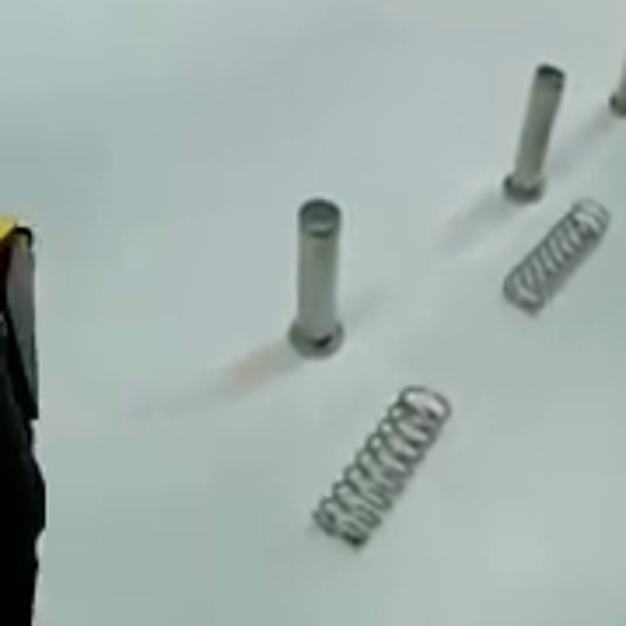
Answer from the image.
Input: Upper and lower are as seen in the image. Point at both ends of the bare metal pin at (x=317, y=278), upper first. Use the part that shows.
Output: (x=319, y=200) and (x=316, y=355)
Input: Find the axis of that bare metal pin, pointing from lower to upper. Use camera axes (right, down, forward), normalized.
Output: x=0.02, y=-0.60, z=-0.80
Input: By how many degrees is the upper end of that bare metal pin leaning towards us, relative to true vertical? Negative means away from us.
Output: 1
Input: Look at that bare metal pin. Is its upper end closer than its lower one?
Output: Yes
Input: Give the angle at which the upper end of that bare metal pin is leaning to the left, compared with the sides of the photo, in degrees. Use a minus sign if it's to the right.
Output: -1
